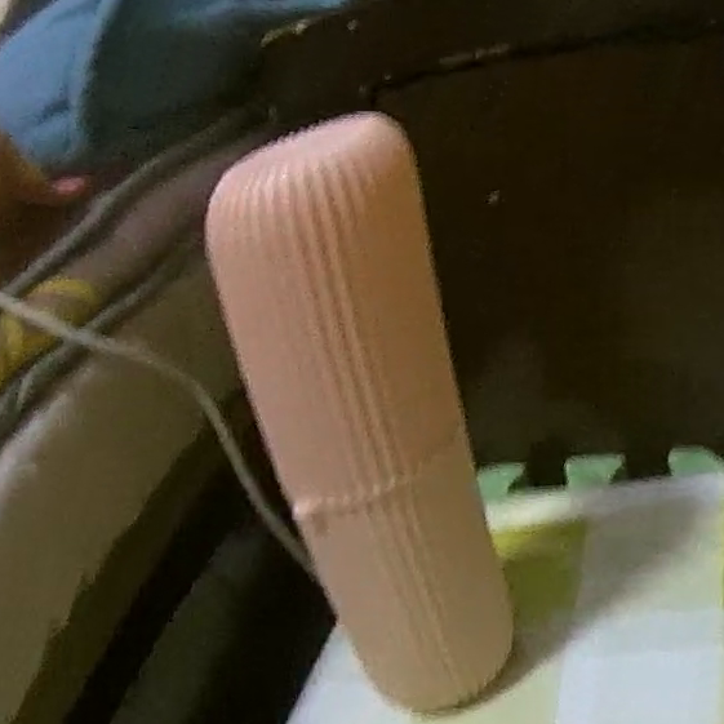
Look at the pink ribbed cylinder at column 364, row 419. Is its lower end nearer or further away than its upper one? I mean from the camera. Further away
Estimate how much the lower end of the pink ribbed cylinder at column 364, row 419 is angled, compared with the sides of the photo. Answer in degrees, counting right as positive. 13
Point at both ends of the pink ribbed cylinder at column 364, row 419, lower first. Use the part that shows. column 452, row 707 and column 313, row 126
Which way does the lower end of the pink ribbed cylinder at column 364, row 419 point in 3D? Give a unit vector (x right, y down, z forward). x=0.26, y=0.89, z=0.38
